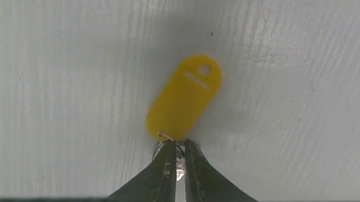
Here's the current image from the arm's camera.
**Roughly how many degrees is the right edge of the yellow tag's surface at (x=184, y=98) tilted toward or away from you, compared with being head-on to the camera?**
1° toward me.

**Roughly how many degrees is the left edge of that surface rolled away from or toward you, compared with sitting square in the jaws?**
1° away from me.

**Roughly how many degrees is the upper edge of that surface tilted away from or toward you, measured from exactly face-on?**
20° toward me.

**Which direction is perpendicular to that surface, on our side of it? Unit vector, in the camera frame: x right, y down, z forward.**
x=-0.03, y=0.35, z=-0.94

